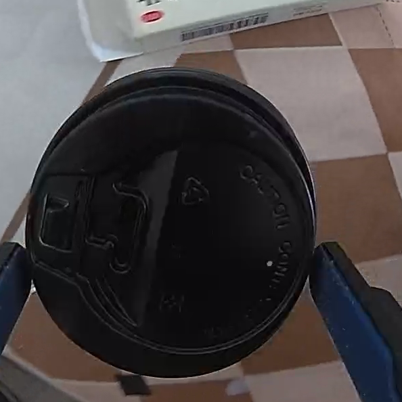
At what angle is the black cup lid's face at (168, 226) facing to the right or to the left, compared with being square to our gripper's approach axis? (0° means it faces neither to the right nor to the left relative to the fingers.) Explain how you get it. Normal (right, down, forward): x=0.09, y=0.21, z=-0.97
Fingers: x=-0.08, y=-0.42, z=0.90
Result: 0°
